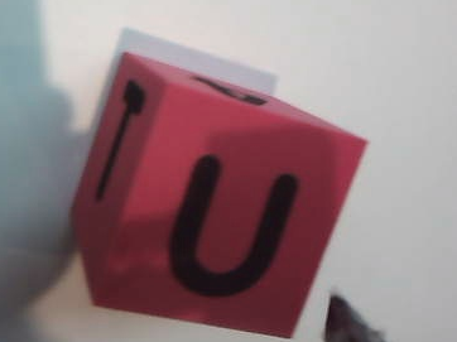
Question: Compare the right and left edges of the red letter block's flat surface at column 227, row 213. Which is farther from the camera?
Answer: right

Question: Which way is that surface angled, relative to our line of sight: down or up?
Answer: down

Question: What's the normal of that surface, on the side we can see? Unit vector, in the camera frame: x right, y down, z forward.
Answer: x=0.37, y=0.31, z=-0.88

